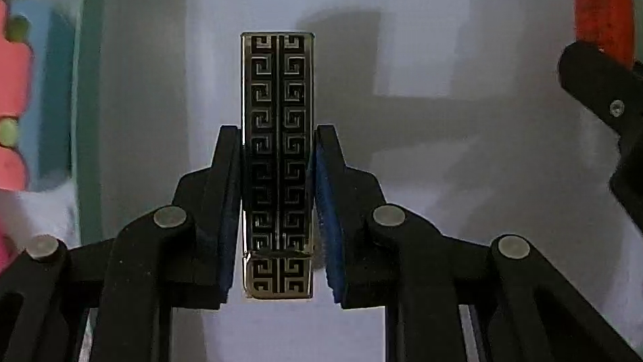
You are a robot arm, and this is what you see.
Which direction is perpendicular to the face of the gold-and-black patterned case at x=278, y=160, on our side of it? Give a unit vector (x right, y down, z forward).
(0.07, 0.24, -0.97)

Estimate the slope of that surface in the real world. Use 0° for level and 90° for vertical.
14 degrees

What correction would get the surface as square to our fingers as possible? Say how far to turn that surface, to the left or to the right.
turn it 4 degrees right

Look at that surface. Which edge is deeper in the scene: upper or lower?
lower

